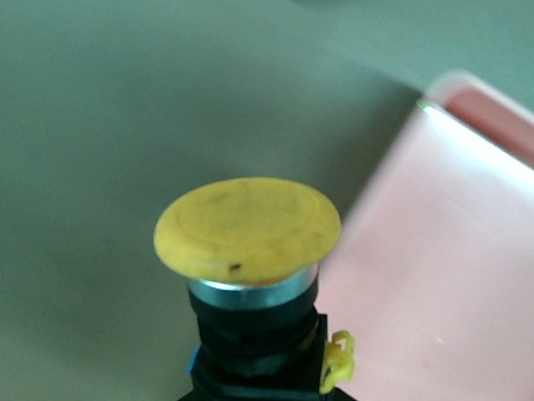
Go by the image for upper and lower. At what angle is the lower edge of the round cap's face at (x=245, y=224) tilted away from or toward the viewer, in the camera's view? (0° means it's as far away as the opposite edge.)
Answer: Toward the viewer by 55°.
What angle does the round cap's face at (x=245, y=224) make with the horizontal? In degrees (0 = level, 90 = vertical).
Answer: 70°.
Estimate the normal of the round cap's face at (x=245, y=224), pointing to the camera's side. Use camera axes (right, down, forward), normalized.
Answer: [-0.04, -0.85, -0.53]
